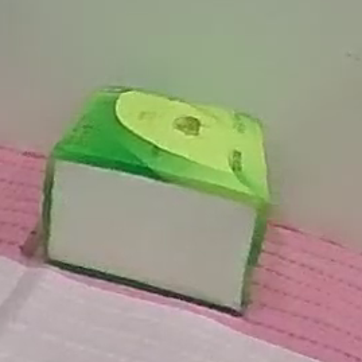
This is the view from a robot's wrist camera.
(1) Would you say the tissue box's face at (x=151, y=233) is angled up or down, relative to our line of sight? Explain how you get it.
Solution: Normal (right, down, forward): [-0.07, 0.30, -0.95]
Result: down
